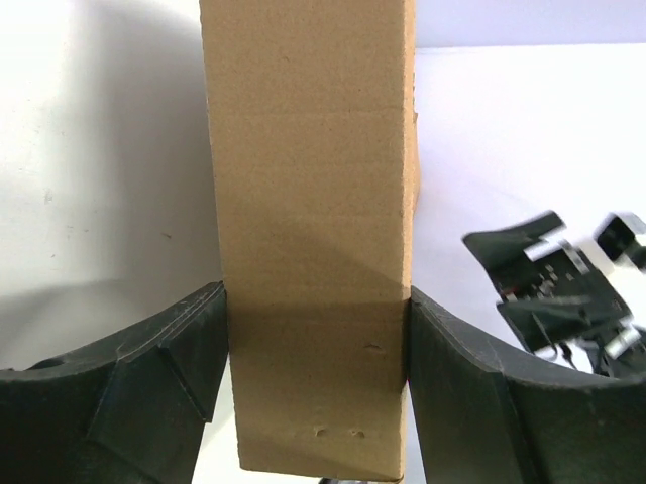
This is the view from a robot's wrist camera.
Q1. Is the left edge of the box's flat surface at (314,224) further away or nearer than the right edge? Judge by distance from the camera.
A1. Further away.

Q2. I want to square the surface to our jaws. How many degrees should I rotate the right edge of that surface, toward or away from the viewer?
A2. Turn it away from the viewer by 7°.

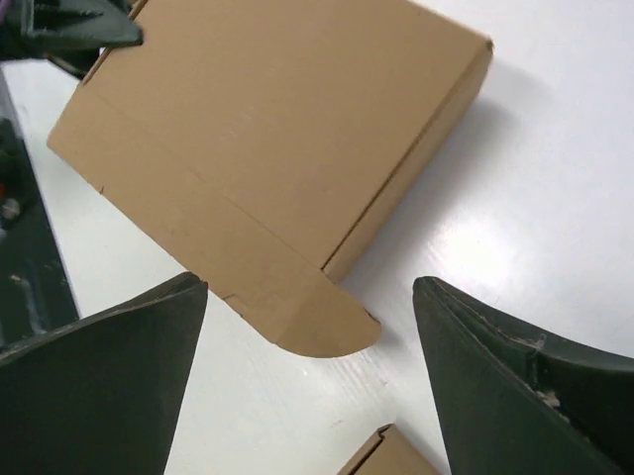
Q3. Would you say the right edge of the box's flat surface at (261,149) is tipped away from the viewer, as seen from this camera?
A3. No.

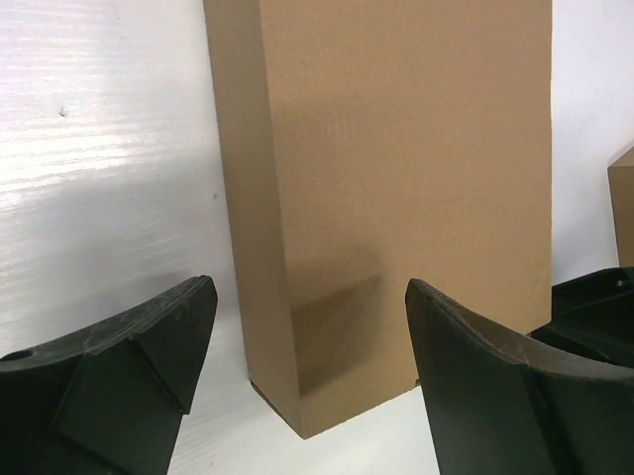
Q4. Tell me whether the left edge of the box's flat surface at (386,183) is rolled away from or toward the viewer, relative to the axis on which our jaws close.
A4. Toward the viewer.

